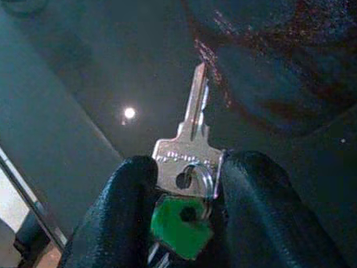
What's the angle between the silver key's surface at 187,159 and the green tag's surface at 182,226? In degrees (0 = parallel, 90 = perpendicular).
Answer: 25°.
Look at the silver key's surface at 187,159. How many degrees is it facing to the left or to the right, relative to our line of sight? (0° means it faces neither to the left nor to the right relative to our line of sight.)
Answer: 5° right.
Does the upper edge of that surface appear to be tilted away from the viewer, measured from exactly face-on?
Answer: Yes.
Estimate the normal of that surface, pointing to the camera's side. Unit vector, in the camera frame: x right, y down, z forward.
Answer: (0.05, -0.35, -0.93)
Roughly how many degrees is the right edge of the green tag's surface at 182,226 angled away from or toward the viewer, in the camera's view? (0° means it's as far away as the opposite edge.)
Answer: 21° away.
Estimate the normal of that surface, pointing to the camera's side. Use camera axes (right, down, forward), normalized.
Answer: (0.33, -0.02, -0.94)
